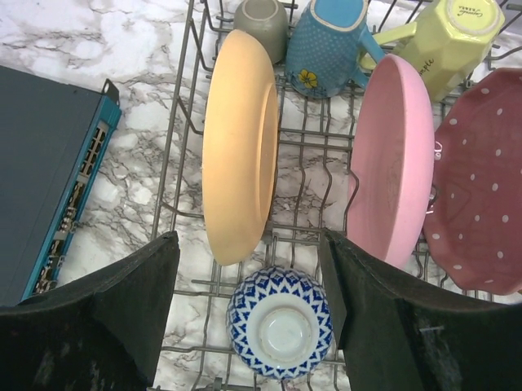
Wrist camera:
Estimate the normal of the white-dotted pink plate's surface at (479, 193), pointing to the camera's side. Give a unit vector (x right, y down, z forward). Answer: (-0.99, -0.13, -0.03)
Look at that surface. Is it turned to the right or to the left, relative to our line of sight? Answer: to the left
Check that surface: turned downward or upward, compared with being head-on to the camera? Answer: upward
